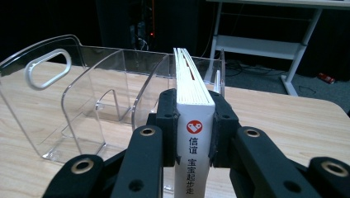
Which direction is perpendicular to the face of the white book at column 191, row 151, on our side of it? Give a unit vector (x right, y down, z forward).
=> [0.02, 0.35, -0.94]
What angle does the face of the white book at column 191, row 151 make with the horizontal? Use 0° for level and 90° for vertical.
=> 75°
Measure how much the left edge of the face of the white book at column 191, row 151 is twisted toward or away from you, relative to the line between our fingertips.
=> 1° toward me
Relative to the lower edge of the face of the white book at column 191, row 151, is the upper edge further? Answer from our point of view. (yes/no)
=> no
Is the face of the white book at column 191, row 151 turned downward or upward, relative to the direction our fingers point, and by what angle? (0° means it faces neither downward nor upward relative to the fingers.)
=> 2° downward
